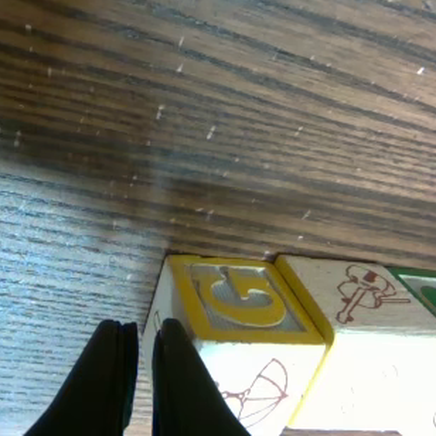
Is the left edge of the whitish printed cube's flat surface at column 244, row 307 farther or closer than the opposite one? Closer
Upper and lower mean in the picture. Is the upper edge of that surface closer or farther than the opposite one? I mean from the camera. Farther
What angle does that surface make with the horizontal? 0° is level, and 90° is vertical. 89°
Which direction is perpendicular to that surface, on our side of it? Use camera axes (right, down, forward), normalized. (0.25, -0.85, -0.46)
